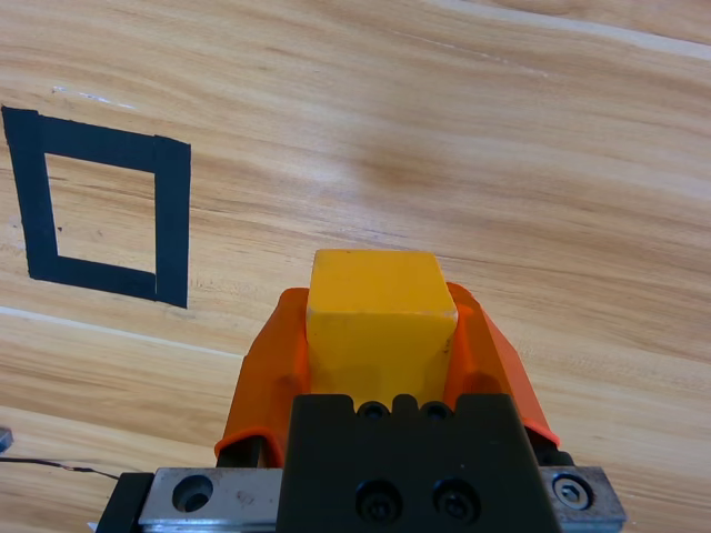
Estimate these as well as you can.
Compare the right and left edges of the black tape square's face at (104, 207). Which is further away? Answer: left
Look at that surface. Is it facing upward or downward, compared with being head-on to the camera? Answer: down
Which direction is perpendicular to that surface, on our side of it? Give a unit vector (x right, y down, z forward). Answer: [-0.08, 0.41, -0.91]
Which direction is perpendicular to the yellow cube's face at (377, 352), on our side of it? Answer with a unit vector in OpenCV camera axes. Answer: [0.01, 0.45, -0.89]
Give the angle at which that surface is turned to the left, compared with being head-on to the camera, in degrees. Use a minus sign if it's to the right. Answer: -4
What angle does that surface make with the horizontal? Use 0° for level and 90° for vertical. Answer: 6°
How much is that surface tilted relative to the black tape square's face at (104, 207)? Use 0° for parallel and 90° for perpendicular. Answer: 6°
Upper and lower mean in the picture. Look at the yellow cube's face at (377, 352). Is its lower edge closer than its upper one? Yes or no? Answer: no
